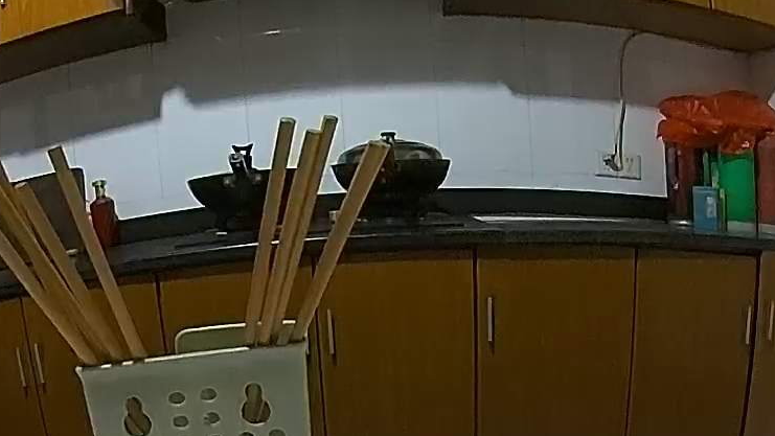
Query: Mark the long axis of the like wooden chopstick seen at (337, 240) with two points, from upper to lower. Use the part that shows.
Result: (380, 140) and (295, 342)
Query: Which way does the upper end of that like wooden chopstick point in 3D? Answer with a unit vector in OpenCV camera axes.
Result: (0.39, -0.85, -0.36)
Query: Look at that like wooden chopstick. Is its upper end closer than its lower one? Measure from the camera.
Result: yes
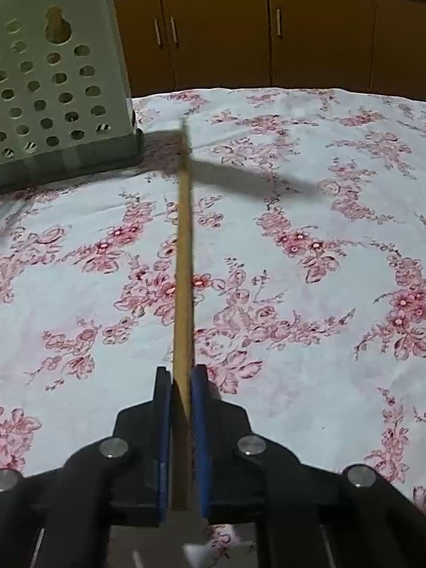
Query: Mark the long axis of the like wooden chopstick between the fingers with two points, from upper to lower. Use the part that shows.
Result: (184, 121) and (182, 509)
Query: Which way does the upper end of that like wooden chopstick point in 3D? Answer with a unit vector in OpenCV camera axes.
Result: (-0.05, -0.75, 0.66)
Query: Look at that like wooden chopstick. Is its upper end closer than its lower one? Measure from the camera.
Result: no
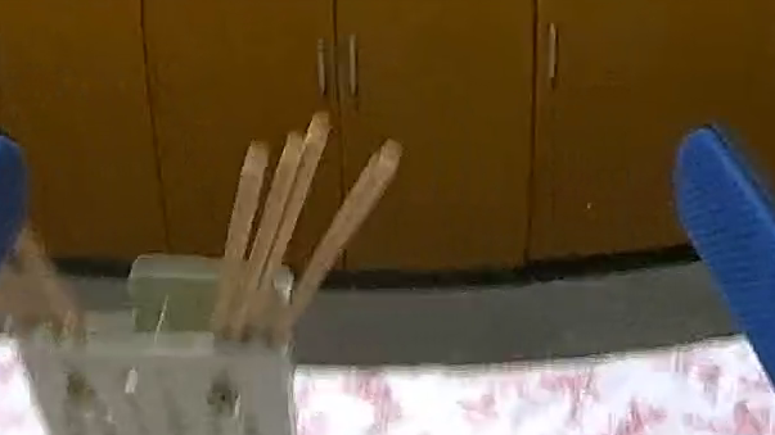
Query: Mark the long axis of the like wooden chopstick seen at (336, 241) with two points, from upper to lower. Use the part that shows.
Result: (396, 143) and (274, 337)
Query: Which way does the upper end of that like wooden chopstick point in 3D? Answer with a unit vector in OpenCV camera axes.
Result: (0.41, -0.64, -0.65)
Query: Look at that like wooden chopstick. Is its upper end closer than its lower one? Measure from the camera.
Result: yes
